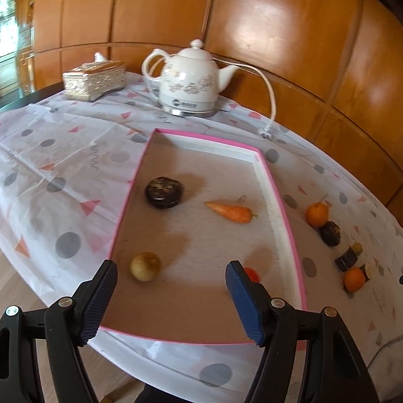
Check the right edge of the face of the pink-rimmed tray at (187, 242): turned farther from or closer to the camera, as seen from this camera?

Farther from the camera

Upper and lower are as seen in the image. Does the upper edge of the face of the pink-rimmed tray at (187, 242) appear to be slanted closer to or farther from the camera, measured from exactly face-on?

Farther from the camera

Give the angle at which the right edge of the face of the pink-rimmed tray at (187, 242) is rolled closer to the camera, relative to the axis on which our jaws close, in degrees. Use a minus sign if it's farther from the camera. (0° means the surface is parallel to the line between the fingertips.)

-6

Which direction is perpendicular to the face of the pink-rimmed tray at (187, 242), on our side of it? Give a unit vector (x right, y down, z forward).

(0.24, -0.67, -0.71)

